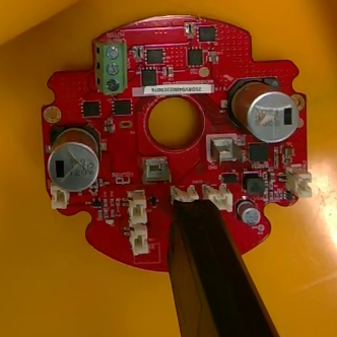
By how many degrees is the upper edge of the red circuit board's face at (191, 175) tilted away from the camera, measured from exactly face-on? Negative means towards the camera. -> -24
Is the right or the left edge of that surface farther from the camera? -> right
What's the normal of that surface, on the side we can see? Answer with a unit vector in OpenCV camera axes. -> x=0.16, y=0.39, z=-0.91
